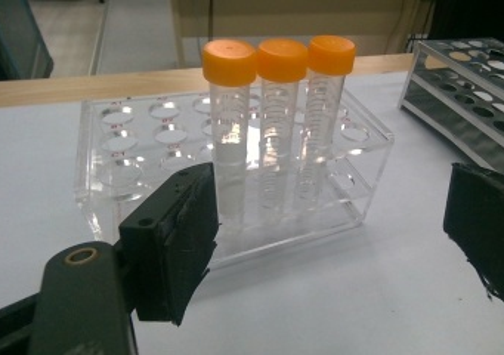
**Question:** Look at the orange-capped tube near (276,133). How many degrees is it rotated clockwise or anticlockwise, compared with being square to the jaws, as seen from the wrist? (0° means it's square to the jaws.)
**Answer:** 7 degrees clockwise

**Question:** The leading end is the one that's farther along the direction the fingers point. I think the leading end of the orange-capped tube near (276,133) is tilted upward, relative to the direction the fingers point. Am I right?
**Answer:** nope

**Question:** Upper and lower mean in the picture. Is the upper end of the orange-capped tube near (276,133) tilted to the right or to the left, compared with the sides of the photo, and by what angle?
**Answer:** 5 degrees right

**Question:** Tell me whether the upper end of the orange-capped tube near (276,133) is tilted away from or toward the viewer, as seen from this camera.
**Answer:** toward

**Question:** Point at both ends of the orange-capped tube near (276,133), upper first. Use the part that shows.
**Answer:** (284,38) and (269,222)

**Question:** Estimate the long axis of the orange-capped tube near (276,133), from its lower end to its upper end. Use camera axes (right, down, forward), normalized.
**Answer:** x=0.02, y=-0.74, z=-0.67

